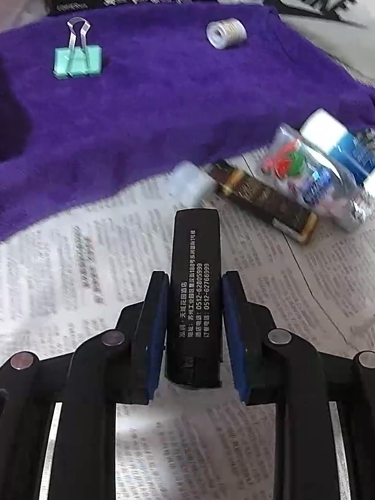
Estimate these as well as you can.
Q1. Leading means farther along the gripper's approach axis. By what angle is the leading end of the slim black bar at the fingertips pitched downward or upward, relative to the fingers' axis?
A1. up by 41°

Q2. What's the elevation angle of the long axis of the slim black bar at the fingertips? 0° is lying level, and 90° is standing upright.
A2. 0°

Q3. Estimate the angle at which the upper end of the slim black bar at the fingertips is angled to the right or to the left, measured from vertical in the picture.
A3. 0°

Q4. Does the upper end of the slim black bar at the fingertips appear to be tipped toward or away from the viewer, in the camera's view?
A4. away

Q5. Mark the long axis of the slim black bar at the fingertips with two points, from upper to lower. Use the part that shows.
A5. (194,208) and (193,388)

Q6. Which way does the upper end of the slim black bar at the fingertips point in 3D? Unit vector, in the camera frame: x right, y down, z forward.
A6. x=0.02, y=-0.91, z=0.42

